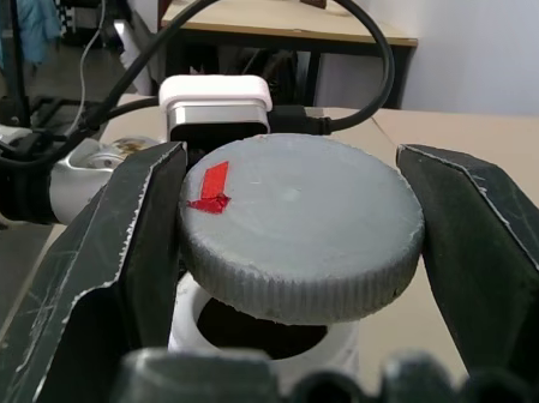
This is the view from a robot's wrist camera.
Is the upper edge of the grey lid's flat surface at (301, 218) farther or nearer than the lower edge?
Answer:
farther
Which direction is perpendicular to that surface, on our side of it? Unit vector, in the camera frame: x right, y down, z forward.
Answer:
x=0.04, y=-0.80, z=-0.60
